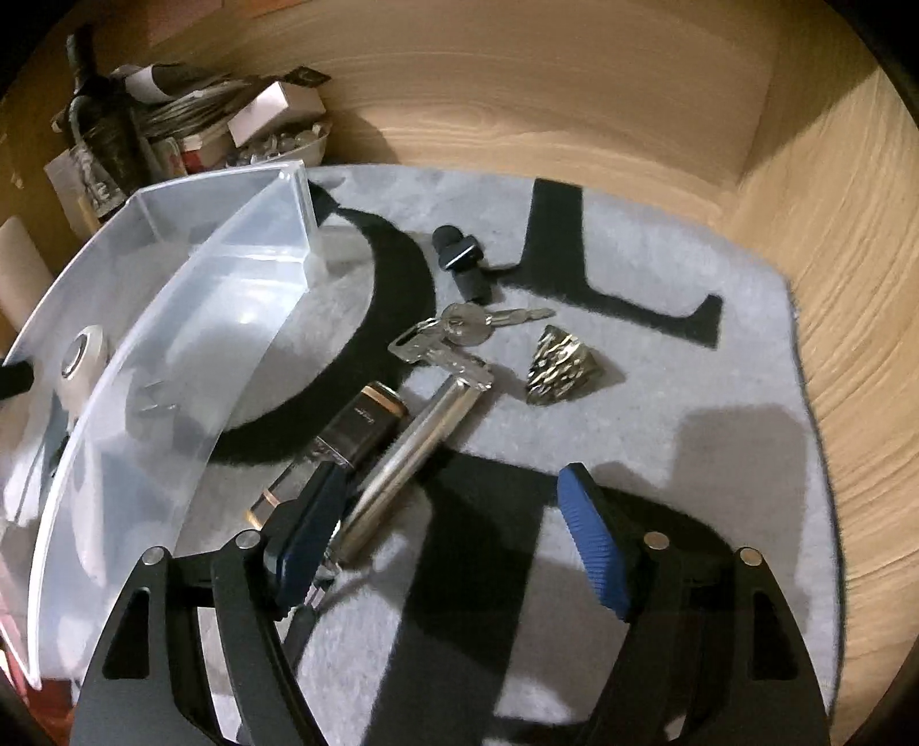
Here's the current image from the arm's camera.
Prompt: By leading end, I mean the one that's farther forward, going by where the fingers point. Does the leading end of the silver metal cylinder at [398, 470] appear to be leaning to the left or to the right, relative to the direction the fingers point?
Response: right

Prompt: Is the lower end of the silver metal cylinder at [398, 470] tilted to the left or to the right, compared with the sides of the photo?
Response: left

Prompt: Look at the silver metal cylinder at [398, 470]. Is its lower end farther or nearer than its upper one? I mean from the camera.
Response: nearer

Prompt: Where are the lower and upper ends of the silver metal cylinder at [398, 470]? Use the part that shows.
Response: [331, 559] and [464, 379]

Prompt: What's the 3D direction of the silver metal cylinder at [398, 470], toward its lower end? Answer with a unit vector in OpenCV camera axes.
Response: (-0.53, 0.71, -0.47)

